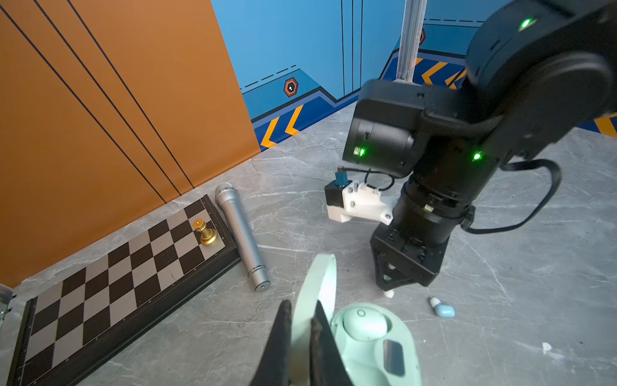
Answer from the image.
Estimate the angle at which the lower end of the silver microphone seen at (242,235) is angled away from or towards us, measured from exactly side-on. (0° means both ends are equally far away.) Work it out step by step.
Ends: lower (264,290); upper (222,183)
Axis, upper to lower (right, down, forward): x=0.50, y=0.62, z=-0.61
Result: 40° towards
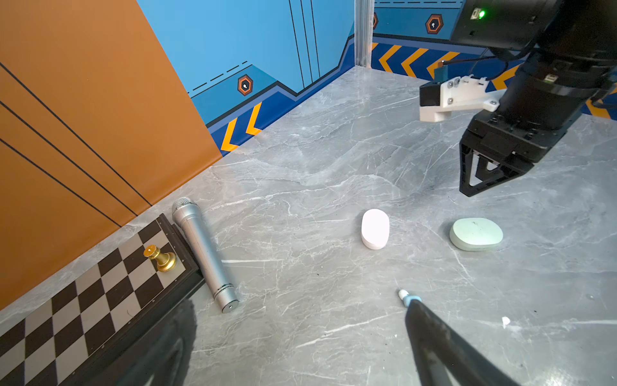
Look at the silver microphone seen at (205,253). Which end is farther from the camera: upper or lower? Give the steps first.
Ends: upper (180,197); lower (231,310)
Axis, lower to upper (right, down, forward): x=-0.62, y=-0.57, z=0.53
Result: Upper
